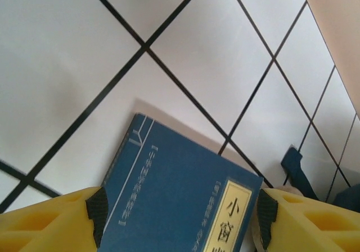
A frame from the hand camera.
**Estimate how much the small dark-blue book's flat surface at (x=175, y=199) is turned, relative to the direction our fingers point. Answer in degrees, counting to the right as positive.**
35

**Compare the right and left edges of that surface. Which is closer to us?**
left

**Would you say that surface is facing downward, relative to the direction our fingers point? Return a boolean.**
false

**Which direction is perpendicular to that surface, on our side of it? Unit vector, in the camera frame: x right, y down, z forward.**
[0.53, 0.02, -0.85]

